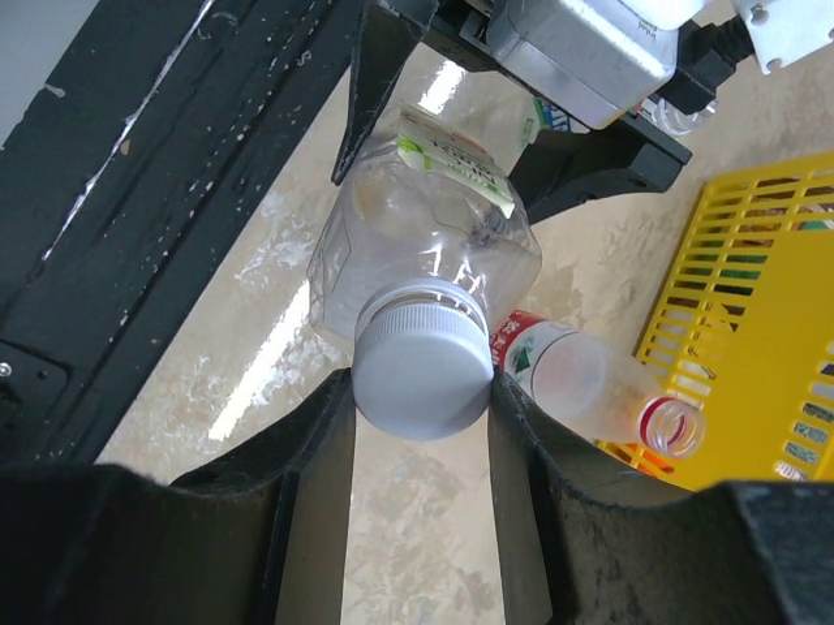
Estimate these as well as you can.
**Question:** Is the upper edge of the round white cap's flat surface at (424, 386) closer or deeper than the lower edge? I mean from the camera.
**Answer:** closer

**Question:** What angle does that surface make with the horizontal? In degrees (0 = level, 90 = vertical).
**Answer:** 24°

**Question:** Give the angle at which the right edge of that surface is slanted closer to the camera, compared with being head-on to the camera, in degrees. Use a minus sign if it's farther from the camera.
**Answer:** -1

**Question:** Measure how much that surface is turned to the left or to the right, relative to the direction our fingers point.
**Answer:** 1° right

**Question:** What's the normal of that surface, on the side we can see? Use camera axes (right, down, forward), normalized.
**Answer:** (0.00, 0.42, -0.91)

